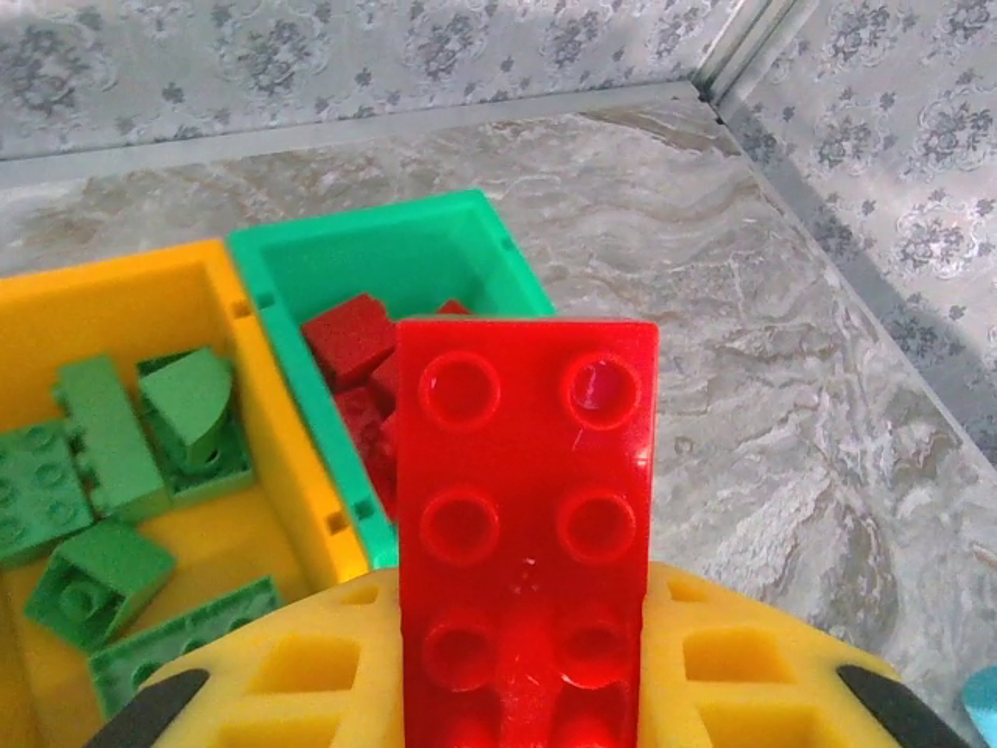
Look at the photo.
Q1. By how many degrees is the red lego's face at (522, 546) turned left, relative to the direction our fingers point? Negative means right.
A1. -2

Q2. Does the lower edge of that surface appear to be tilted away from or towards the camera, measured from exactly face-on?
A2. Away

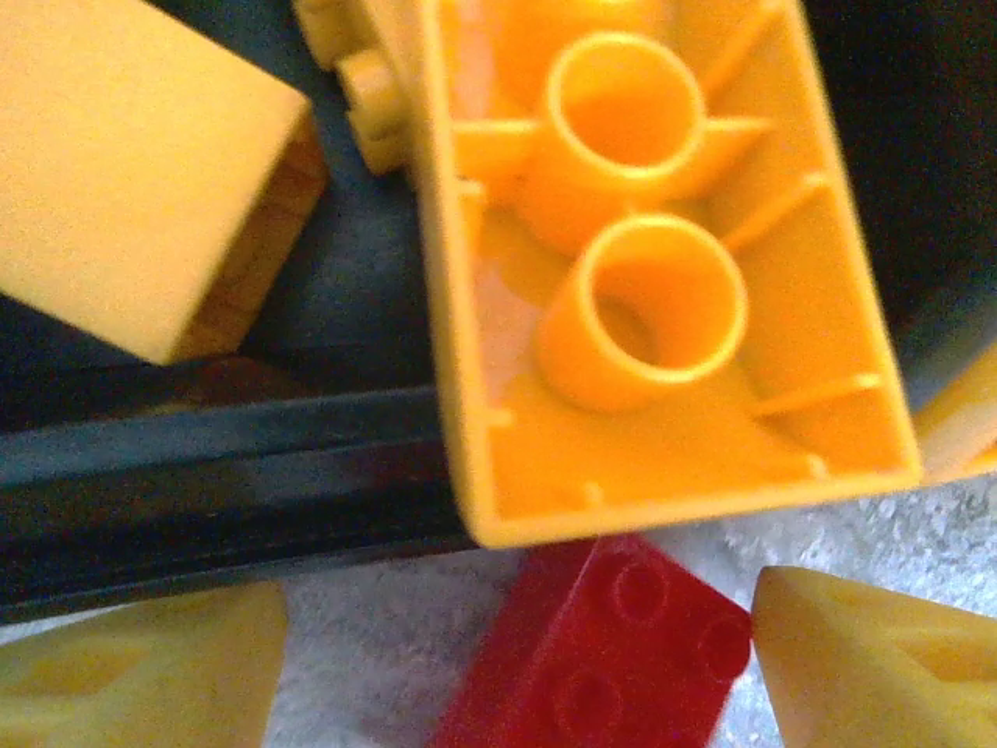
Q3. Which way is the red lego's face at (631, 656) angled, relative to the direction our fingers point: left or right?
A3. Right

